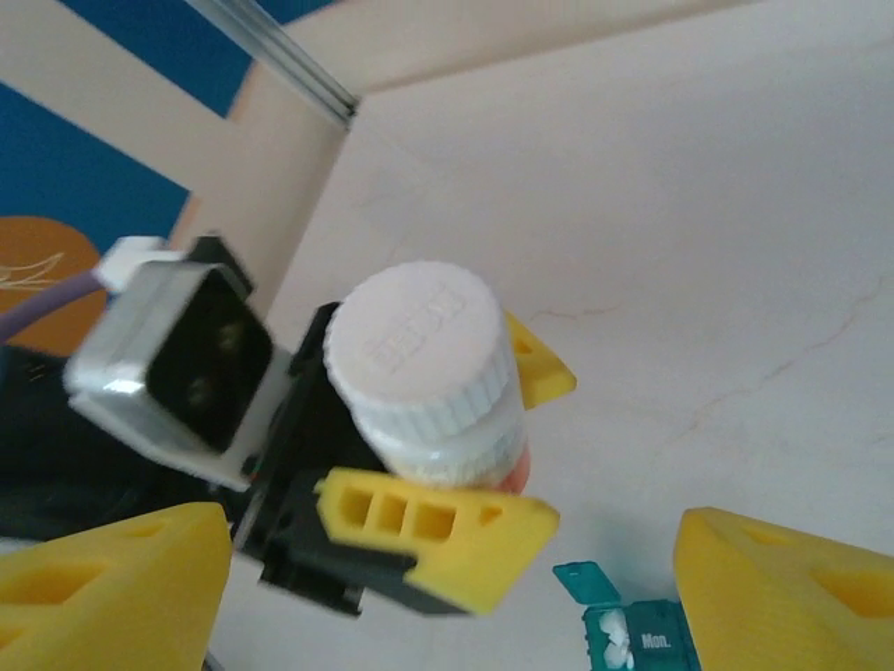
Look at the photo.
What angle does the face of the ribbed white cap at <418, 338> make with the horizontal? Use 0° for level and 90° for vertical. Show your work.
Normal (right, down, forward): [-0.15, -0.52, -0.84]
Up: [-0.59, -0.36, -0.72]
Result: 28 deg
